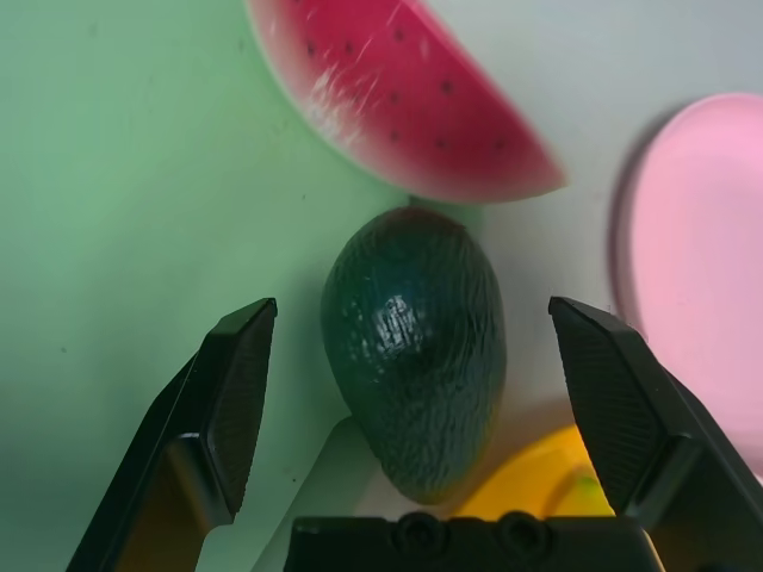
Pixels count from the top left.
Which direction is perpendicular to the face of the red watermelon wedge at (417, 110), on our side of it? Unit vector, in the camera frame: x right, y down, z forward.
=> x=-0.29, y=0.60, z=-0.74
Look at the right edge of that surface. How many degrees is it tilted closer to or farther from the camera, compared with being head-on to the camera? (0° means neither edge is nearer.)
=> 14 deg closer
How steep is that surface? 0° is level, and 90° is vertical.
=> 58 deg
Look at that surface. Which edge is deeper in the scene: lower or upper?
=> lower
